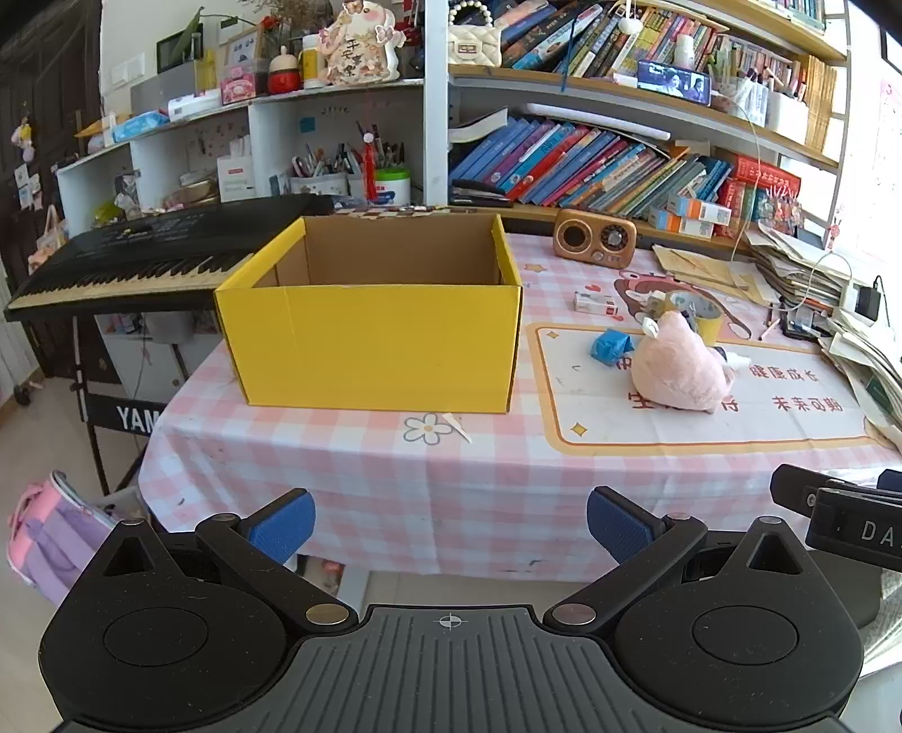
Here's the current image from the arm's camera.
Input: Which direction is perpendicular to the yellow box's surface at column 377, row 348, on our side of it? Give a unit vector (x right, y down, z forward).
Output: [-0.02, 0.58, -0.81]
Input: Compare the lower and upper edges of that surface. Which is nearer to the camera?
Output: Upper
